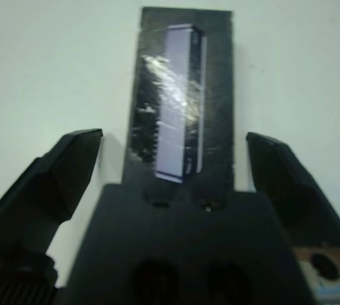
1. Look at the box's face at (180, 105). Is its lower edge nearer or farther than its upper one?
nearer
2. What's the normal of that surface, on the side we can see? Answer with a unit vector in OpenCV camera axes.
[-0.03, -0.23, -0.97]
